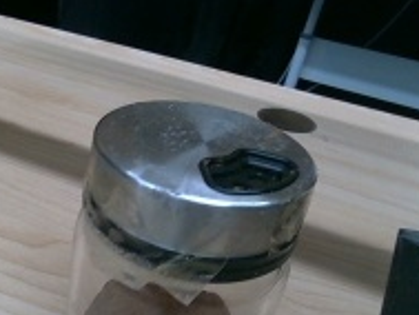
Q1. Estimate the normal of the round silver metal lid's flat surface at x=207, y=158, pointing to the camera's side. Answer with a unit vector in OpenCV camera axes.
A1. (0.21, -0.86, -0.46)

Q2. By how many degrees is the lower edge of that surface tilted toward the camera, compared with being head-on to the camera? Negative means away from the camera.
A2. 62

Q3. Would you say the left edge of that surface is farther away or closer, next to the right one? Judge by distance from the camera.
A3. closer

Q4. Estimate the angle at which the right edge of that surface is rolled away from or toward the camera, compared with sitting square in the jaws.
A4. 5° away from the camera

